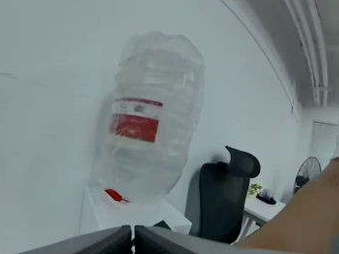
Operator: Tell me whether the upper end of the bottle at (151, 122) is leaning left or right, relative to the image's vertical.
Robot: Right.
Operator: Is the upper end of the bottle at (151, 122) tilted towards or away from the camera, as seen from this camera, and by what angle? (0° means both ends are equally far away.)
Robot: 4° away.
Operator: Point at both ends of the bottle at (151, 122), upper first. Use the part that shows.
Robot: (169, 33) and (132, 204)
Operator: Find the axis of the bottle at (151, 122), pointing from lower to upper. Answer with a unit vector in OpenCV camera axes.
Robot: x=0.22, y=-0.97, z=0.05
